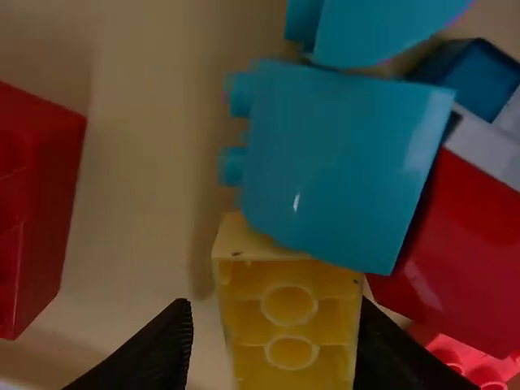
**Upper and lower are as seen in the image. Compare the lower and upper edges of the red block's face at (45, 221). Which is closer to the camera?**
the upper edge

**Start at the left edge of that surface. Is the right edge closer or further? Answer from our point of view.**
further

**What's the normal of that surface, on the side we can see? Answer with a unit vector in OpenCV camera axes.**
(0.92, 0.38, 0.08)

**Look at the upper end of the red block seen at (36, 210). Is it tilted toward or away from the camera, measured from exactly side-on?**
toward the camera

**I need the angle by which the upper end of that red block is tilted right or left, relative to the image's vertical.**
4° right

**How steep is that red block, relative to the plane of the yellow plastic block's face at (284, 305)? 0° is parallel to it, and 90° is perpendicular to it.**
1°

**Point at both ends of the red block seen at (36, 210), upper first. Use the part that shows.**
(44, 91) and (28, 336)

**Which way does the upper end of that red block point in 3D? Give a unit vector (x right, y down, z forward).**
(0.35, -0.84, -0.41)

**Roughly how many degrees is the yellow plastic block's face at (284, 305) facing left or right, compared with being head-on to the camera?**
2° left

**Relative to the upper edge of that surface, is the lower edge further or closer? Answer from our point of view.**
further

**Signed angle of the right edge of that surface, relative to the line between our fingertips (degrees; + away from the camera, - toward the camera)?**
-4

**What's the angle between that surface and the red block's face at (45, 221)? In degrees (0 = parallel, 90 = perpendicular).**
89°

